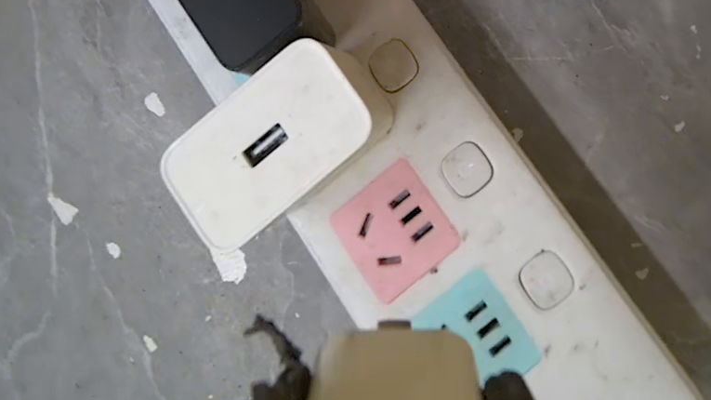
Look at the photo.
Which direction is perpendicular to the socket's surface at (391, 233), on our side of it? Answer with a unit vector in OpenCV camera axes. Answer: x=-0.16, y=0.08, z=-0.98
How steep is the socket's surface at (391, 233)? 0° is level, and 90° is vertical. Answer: 0 deg
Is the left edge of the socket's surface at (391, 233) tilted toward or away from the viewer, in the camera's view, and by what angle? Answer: 6 deg away from the viewer
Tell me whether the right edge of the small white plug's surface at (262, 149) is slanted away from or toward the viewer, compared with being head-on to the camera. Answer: toward the viewer
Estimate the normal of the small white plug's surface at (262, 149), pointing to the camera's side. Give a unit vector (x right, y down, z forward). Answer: x=-0.13, y=0.12, z=-0.98
